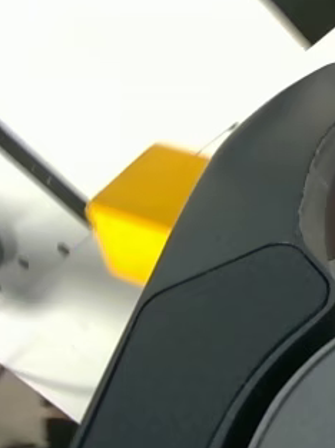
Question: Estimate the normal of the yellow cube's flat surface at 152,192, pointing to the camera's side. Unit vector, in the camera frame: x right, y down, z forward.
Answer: [-0.21, -0.69, -0.69]

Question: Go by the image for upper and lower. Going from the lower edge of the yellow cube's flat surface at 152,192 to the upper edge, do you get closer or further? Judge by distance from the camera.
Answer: further

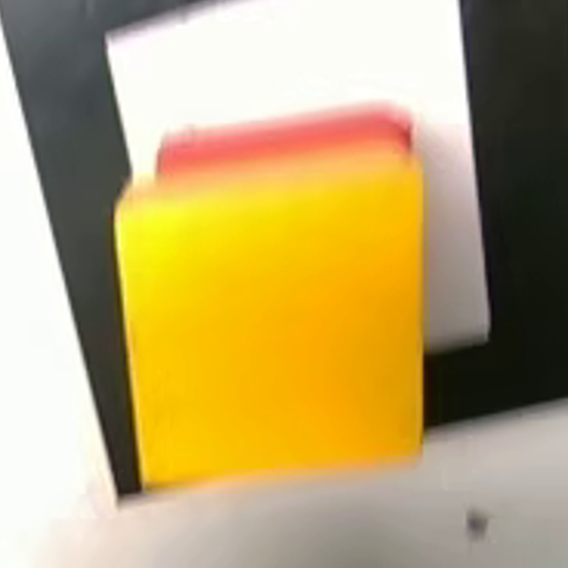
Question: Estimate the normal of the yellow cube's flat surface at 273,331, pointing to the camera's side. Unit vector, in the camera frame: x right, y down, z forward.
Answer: [0.06, 0.20, -0.98]

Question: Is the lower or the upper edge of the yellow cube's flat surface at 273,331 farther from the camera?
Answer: lower

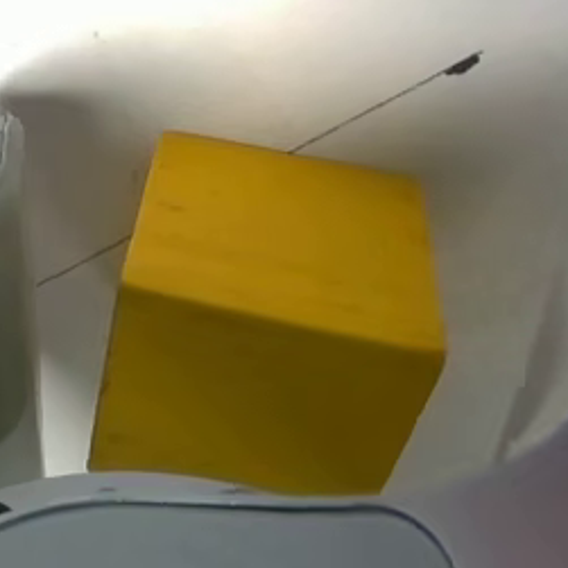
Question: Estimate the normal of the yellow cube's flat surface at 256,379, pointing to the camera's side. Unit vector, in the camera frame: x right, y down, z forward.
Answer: [-0.03, 0.56, -0.82]

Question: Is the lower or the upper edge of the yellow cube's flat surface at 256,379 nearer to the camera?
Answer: upper

